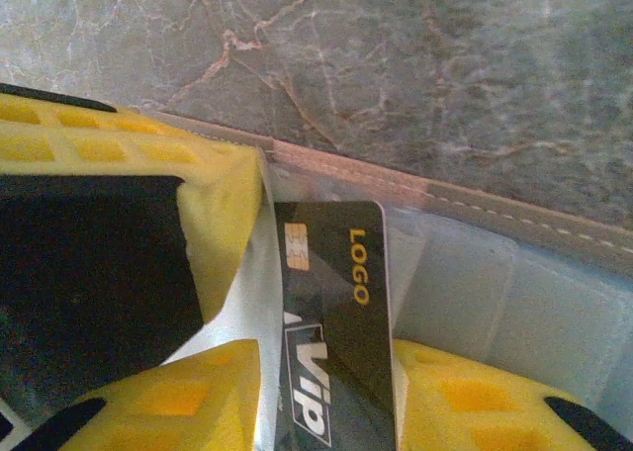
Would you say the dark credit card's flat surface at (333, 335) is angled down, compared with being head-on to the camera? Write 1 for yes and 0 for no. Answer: 1
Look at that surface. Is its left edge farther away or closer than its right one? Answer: farther away
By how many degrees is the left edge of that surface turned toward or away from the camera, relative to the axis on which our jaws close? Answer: 42 degrees away
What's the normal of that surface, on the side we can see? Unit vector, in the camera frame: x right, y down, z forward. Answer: x=-0.68, y=0.17, z=-0.71
